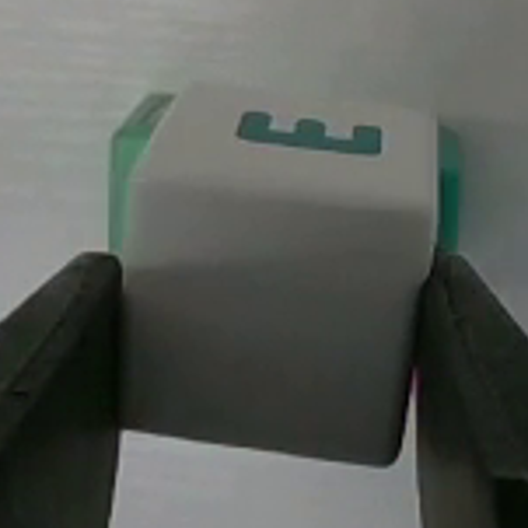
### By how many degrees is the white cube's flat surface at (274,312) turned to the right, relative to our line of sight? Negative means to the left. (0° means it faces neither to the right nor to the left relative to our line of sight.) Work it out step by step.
Normal (right, down, forward): x=-0.08, y=0.38, z=-0.92
Result: -5

